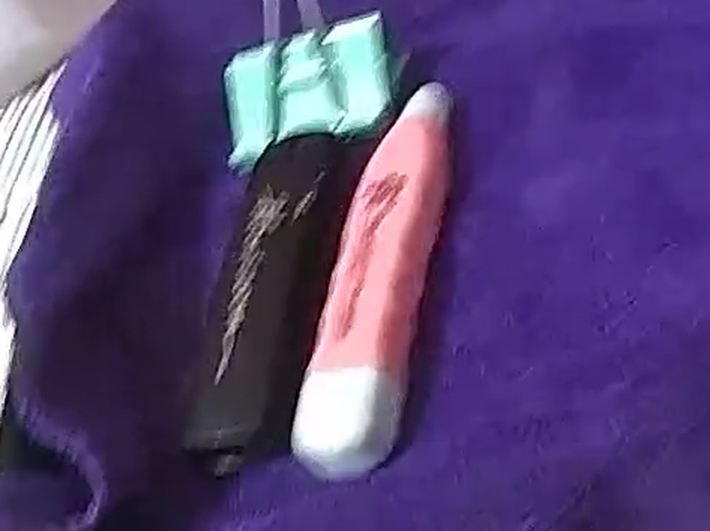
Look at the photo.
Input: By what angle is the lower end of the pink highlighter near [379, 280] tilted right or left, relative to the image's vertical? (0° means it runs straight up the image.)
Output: Left by 15 deg
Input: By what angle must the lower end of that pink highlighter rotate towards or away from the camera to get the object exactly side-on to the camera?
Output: Turn it away from the camera by 40 deg
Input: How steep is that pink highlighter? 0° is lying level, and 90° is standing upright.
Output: 2 deg
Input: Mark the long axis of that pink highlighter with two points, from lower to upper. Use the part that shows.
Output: [334, 480] and [439, 85]
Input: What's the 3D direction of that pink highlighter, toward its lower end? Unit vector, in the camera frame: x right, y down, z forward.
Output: x=-0.21, y=0.76, z=-0.62
